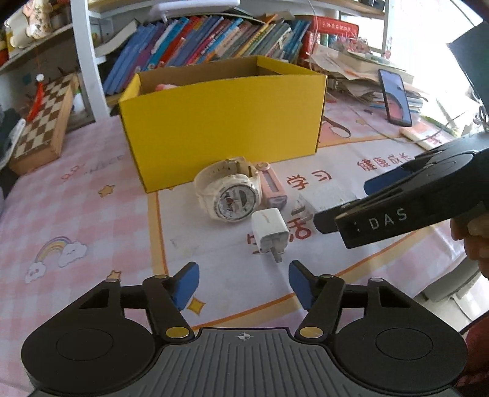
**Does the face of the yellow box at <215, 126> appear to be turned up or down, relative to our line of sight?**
Down

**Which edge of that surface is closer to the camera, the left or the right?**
Left

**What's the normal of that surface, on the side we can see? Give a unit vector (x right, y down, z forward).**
(0.34, 0.64, -0.69)

